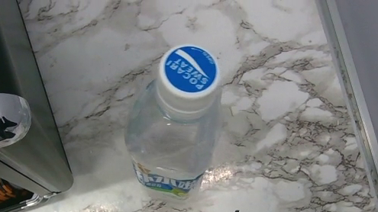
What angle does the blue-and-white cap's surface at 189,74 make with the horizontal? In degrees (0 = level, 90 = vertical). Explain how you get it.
Normal (right, down, forward): x=0.06, y=-0.42, z=-0.90
Up: x=0.02, y=-0.30, z=-0.95
Result: 8 deg
